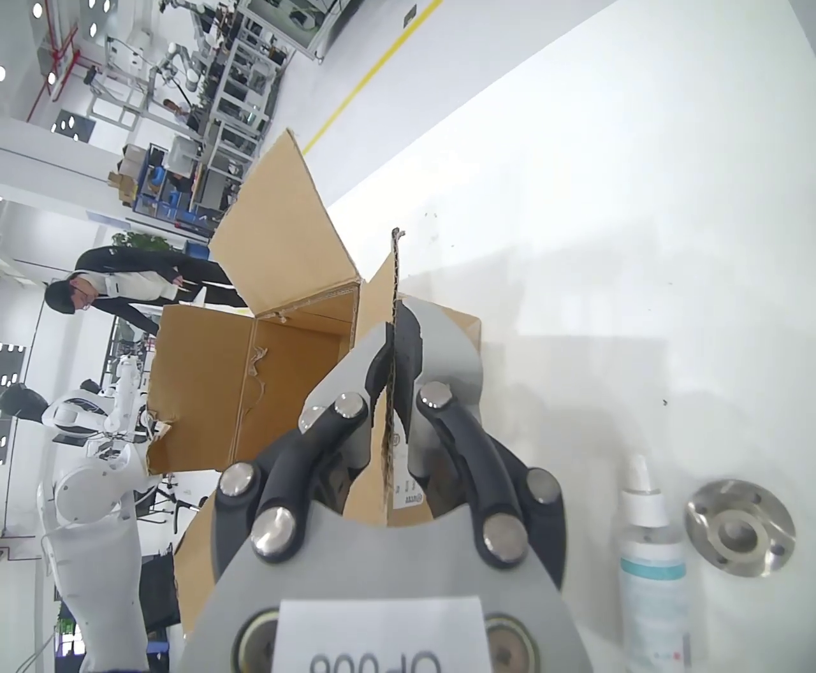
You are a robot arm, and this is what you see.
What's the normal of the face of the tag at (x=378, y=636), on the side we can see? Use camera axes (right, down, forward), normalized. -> [0.03, -0.80, -0.60]
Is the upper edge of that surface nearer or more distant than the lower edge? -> more distant
